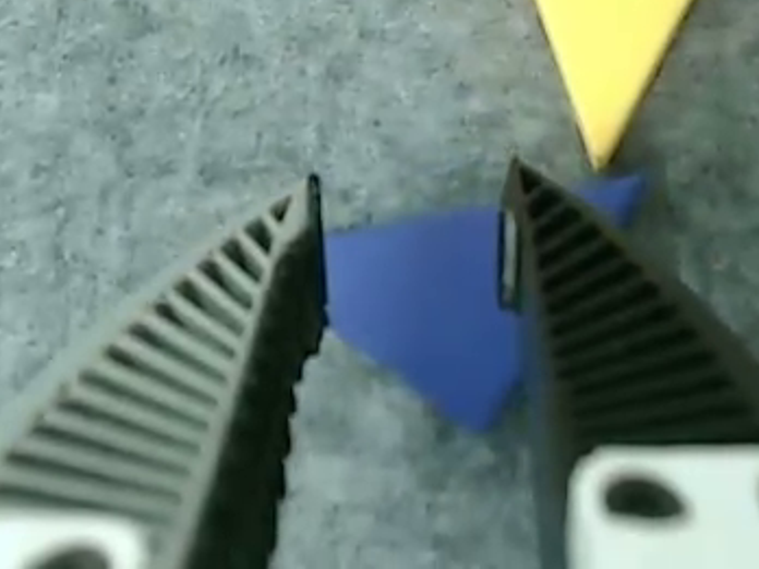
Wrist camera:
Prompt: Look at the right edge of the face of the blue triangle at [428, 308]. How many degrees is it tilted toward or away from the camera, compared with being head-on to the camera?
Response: 7° toward

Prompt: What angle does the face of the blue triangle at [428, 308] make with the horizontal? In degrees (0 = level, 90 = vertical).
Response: 1°

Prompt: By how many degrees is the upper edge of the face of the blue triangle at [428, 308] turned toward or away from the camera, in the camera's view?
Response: 4° away

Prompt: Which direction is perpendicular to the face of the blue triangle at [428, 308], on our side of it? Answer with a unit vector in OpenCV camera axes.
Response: (-0.17, -0.09, -0.98)

